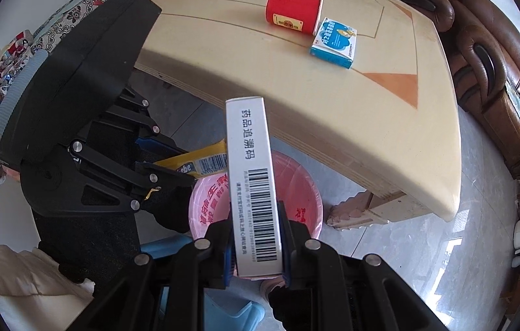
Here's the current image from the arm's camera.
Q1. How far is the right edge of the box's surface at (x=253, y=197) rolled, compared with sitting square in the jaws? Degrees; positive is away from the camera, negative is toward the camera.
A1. -3

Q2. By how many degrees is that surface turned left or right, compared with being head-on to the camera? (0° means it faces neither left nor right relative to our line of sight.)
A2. Left by 4 deg.

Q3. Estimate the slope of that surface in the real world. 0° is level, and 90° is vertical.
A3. 6 deg.

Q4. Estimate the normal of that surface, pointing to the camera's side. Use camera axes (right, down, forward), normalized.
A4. x=-0.03, y=-0.25, z=-0.97

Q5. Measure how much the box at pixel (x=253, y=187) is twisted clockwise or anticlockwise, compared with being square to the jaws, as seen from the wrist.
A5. Anticlockwise by 9 deg.

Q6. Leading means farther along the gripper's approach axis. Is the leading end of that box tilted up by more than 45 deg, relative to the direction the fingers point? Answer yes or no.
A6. Yes.

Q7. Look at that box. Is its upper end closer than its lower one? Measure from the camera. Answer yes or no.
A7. No.

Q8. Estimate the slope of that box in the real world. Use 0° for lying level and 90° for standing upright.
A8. 6 deg.

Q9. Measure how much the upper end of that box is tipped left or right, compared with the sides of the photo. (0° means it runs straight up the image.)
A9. Left by 7 deg.

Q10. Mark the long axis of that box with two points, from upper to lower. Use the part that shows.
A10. (x=242, y=97) and (x=264, y=276)

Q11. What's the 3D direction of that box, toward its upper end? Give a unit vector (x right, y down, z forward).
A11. x=-0.13, y=-0.96, z=0.25

